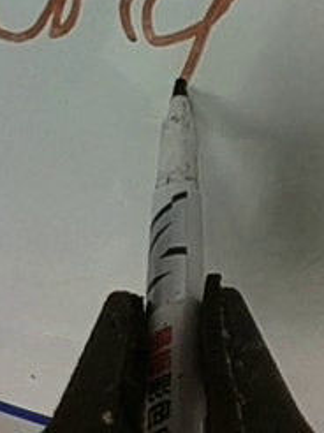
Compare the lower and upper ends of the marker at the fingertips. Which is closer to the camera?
the lower end

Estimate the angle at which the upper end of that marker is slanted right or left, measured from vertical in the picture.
1 degree right

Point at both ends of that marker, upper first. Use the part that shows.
x=177, y=80 and x=173, y=432

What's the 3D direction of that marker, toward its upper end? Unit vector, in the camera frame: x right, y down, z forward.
[0.03, -0.64, 0.77]

